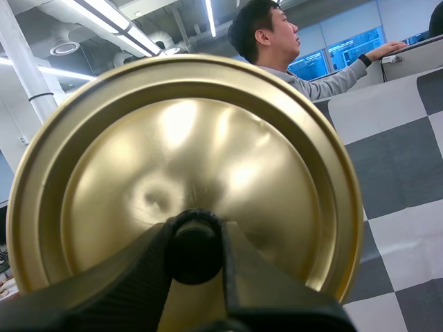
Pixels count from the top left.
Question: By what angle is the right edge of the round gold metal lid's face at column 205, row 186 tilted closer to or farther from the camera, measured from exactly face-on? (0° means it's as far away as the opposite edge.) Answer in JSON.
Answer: {"direction": "none", "degrees": 0}

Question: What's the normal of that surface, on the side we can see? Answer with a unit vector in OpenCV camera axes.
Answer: [0.05, -0.03, -1.00]

